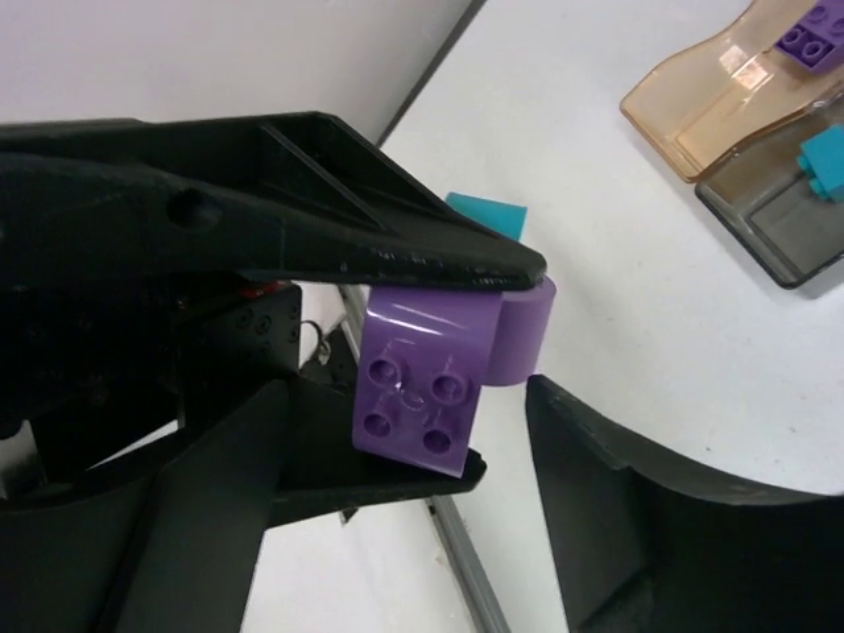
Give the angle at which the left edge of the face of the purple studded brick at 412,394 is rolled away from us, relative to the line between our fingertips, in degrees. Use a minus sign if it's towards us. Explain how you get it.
Normal (right, down, forward): [-0.20, 0.40, -0.89]
Line between the fingertips: [1.00, -0.01, -0.01]
Result: 11

